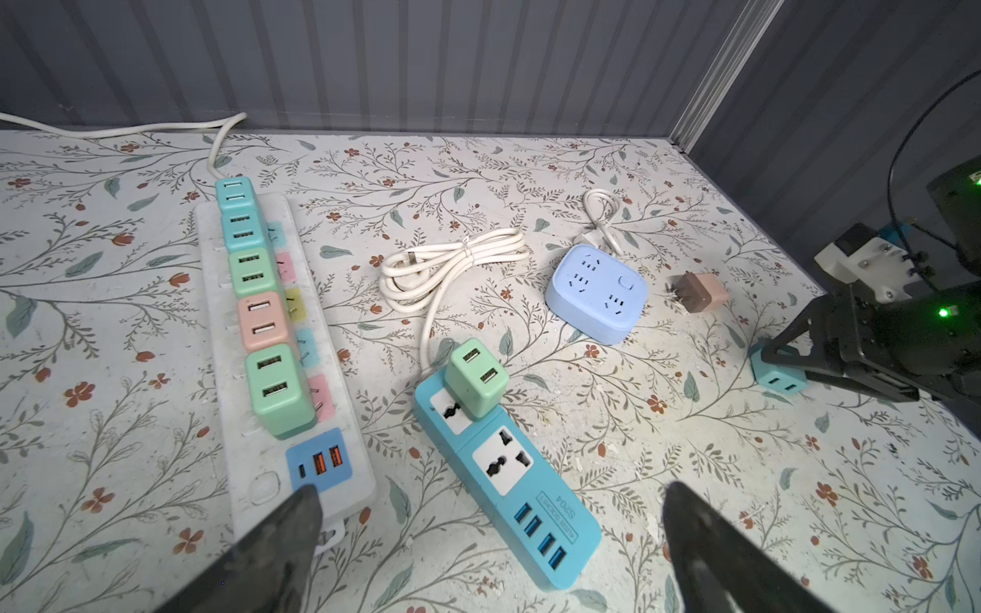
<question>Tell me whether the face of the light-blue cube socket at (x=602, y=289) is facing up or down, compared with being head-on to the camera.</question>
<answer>up</answer>
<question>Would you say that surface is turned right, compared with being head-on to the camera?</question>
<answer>yes</answer>
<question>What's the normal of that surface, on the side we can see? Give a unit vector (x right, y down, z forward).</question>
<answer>x=0.19, y=-0.60, z=-0.77</answer>
